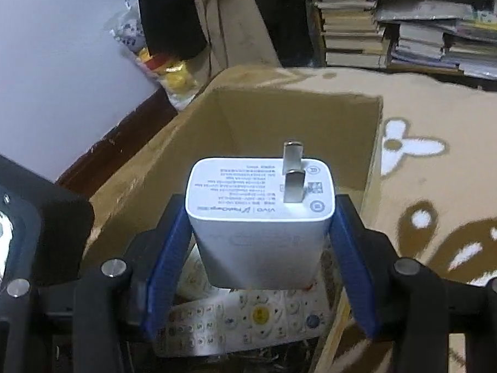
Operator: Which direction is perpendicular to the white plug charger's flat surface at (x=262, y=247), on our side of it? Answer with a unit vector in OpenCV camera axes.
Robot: x=-0.04, y=0.73, z=-0.68
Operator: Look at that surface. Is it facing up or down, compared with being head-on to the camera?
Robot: down
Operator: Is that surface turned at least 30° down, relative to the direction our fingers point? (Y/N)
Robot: N
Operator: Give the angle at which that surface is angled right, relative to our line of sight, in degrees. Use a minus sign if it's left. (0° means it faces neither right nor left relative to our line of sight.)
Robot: -2
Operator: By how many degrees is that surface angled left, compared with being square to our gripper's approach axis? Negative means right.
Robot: 1
